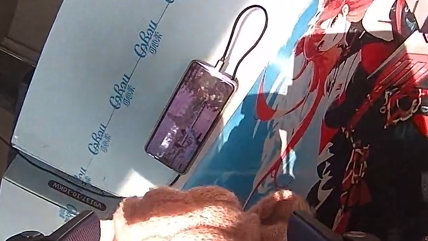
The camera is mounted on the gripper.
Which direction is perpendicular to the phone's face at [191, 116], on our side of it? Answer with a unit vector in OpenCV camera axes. (-0.19, 0.22, -0.96)
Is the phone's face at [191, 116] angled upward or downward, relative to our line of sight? down
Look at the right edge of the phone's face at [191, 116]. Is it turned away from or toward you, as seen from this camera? toward
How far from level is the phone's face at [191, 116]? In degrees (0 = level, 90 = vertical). 72°
